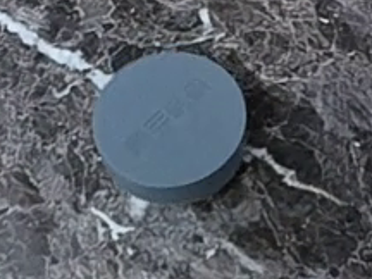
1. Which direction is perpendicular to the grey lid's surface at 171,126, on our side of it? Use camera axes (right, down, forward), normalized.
[-0.16, -0.29, -0.94]
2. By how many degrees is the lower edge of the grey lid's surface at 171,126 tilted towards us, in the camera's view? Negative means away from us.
18
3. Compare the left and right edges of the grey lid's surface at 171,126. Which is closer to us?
the right edge
